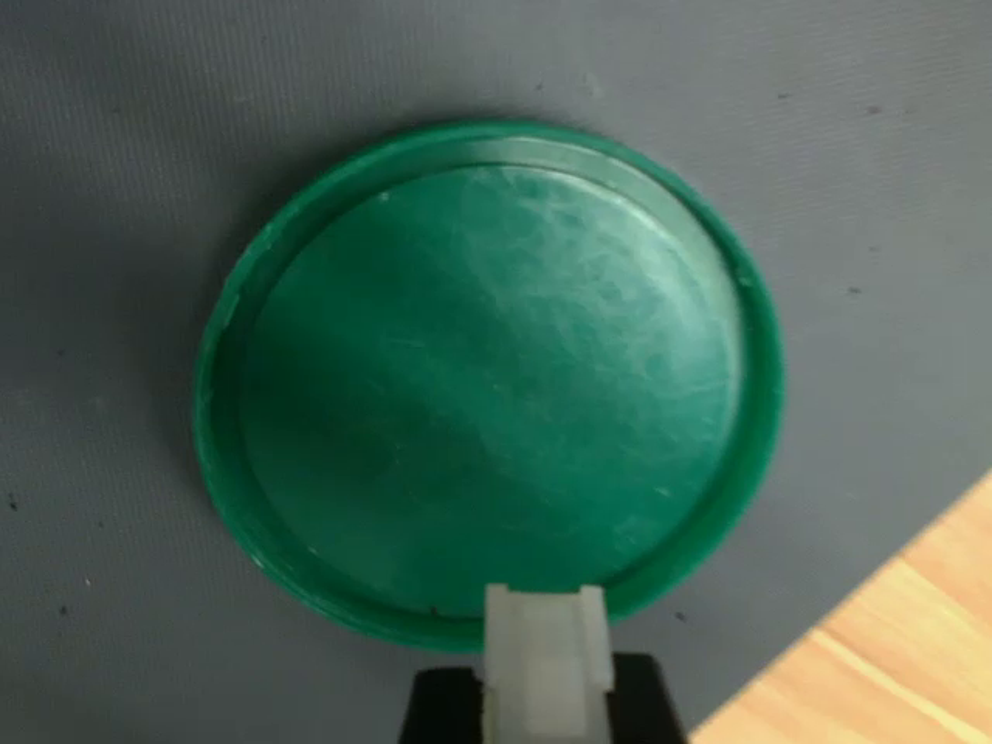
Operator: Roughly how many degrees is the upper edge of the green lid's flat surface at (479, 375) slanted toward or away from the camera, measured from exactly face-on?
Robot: 25 deg toward
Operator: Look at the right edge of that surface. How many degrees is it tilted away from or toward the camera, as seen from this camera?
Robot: 5 deg away
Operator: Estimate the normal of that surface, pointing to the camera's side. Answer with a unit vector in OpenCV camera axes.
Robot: [0.09, 0.42, -0.90]
